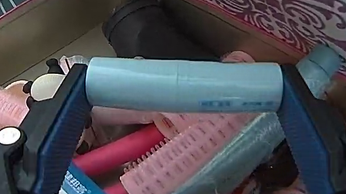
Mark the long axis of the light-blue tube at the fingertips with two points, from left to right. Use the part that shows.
(85, 80) and (282, 88)
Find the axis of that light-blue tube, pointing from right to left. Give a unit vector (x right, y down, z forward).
[-1.00, -0.05, 0.07]
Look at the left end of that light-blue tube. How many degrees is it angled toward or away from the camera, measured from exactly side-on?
Away by 3 degrees
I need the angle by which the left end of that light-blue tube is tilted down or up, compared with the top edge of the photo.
Up by 3 degrees
